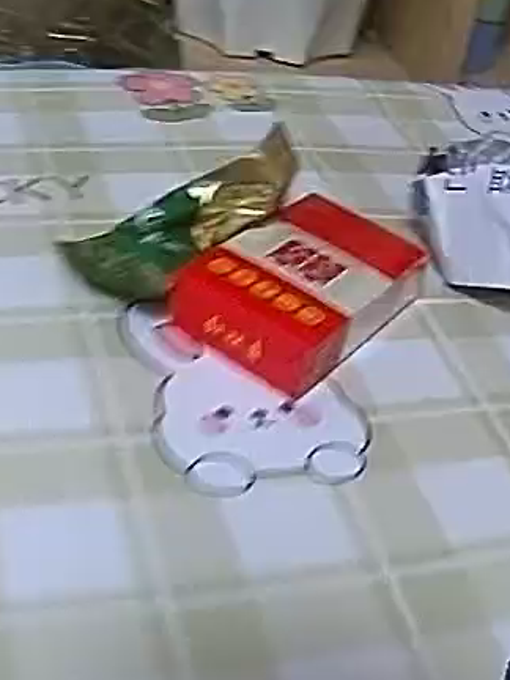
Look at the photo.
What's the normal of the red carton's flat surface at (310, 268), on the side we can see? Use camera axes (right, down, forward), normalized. x=0.18, y=-0.76, z=-0.62
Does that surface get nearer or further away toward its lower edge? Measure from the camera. Nearer.
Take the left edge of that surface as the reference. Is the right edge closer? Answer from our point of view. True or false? False.
